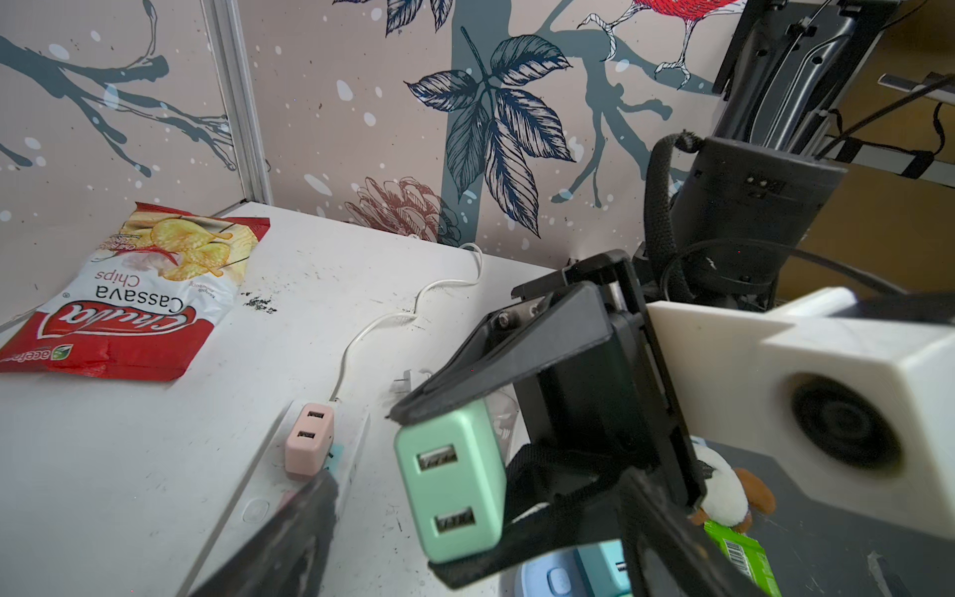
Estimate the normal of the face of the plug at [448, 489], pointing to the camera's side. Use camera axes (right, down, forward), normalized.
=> (-0.11, -0.01, -0.99)
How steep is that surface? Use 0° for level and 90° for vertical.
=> 56 degrees.
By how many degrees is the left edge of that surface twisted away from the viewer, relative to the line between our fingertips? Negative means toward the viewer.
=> 8
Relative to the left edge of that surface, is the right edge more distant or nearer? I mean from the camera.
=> Nearer.
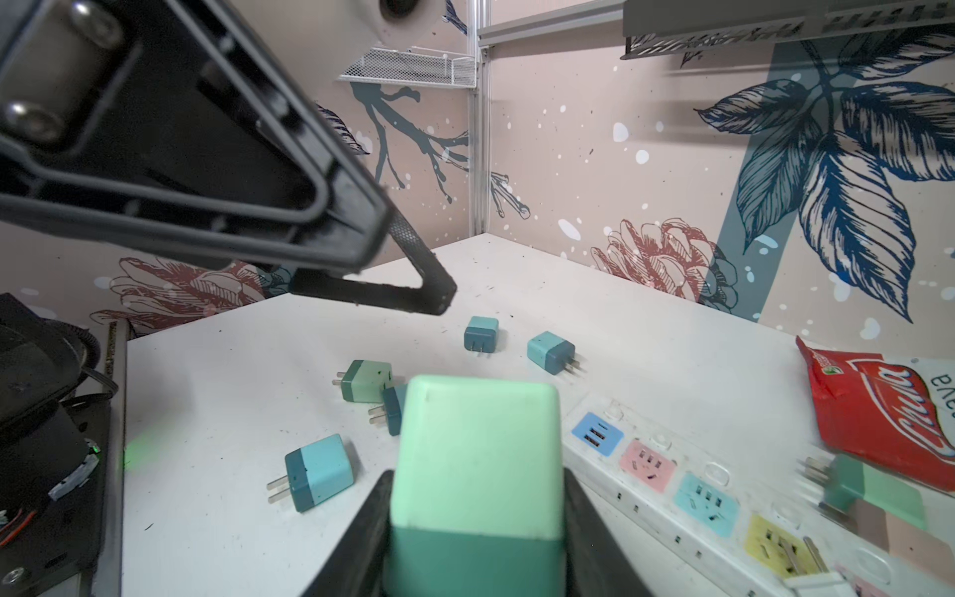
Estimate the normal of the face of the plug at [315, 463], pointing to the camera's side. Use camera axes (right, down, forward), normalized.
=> (0.03, -0.90, -0.43)
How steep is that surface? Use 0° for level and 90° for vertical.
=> 2 degrees.
